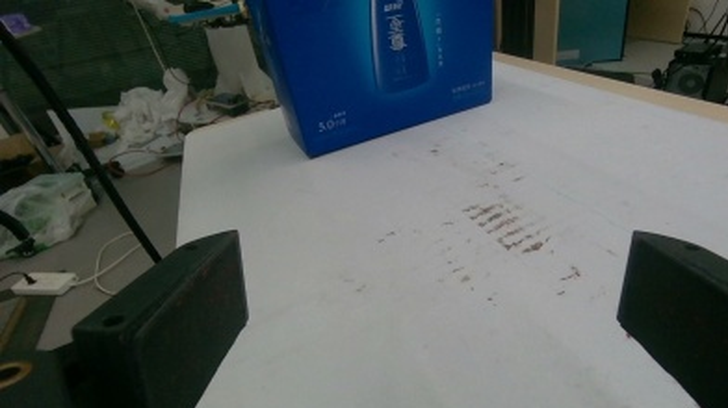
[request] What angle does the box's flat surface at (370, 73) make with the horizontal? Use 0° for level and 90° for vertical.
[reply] 90 deg.
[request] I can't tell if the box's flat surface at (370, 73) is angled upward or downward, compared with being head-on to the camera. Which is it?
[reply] Downward.
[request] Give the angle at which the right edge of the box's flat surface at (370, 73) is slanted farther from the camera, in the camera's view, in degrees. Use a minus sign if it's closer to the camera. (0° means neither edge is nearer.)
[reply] 21
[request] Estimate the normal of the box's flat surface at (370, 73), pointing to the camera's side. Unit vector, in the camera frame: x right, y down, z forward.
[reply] (0.34, 0.43, -0.84)
